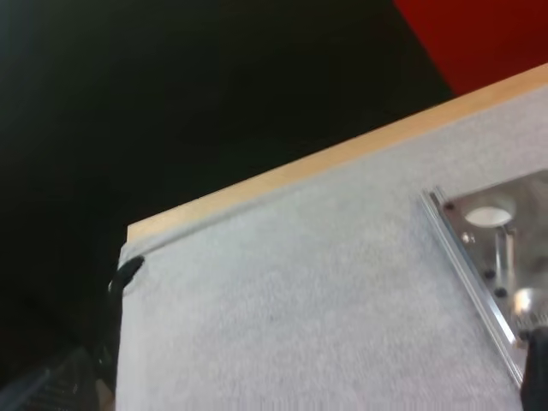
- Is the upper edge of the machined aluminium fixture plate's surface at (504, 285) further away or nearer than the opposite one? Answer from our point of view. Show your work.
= Normal (right, down, forward): [-0.34, -0.67, -0.65]
Result: Further away.
